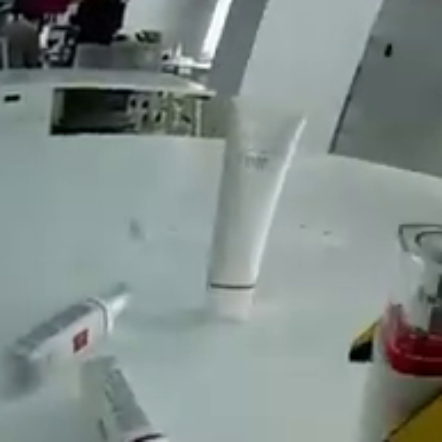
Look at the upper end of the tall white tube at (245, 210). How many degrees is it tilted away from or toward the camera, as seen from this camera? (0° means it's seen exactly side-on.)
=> 17° toward the camera
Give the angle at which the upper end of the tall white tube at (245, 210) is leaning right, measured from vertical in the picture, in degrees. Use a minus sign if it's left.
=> 13
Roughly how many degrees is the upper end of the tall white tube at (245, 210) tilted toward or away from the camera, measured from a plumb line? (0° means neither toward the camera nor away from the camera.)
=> 2° away from the camera
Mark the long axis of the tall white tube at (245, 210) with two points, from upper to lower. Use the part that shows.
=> (271, 105) and (224, 317)
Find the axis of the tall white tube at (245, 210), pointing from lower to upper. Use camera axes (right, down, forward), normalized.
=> (0.16, -0.94, -0.31)
